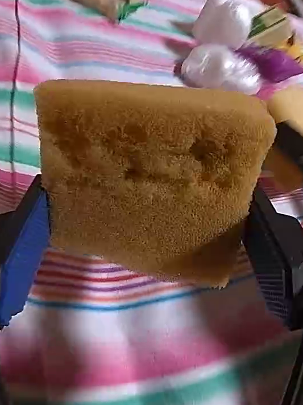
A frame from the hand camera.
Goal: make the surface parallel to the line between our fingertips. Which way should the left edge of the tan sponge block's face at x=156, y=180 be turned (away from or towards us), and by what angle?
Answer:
Turn it towards us by 9°
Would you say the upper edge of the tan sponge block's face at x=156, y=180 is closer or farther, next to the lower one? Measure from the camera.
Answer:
Closer
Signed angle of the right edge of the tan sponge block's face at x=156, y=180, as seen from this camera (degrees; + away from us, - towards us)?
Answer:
-7
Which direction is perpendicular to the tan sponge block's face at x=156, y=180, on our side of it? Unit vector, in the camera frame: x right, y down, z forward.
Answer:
x=-0.12, y=0.44, z=-0.89
